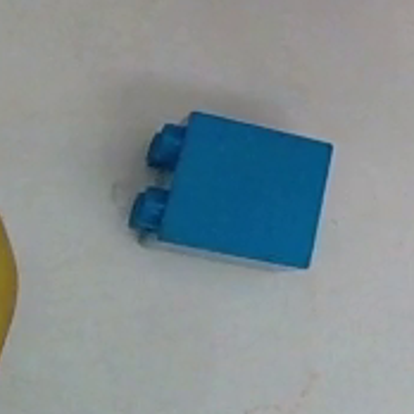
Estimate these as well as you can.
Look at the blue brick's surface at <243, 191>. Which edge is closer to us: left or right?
Left.
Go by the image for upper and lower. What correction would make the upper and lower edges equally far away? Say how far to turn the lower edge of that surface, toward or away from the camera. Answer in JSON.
{"turn": "away", "degrees": 2}
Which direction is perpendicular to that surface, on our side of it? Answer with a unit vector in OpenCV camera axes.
x=0.19, y=-0.03, z=-0.98
